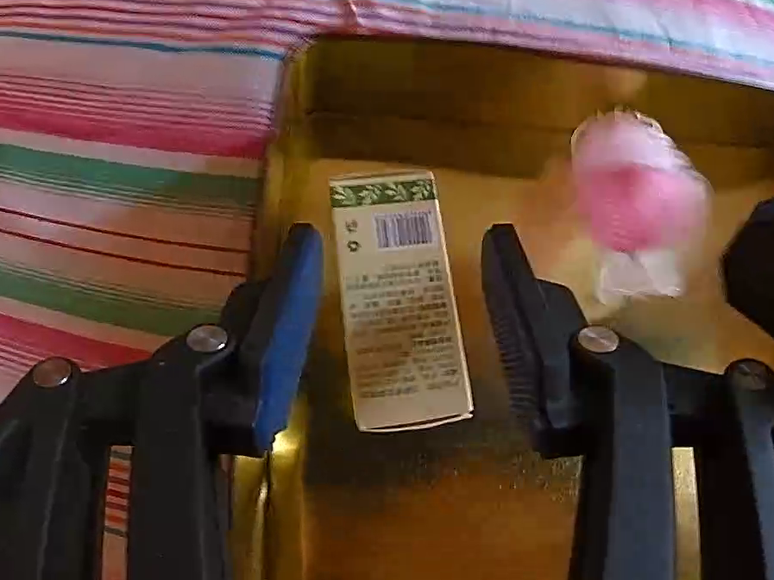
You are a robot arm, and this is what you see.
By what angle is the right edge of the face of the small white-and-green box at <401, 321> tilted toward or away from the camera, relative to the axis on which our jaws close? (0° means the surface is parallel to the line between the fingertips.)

7° away

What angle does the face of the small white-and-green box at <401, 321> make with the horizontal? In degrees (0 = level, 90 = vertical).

3°

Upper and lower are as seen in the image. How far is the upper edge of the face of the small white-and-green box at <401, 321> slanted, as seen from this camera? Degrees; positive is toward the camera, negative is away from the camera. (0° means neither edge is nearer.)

-3

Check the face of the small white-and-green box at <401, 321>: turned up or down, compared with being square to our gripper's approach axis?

up

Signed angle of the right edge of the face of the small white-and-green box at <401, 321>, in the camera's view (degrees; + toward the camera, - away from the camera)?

-7

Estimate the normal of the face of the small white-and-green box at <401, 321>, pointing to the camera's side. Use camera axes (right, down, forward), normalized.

(0.10, -0.11, -0.99)

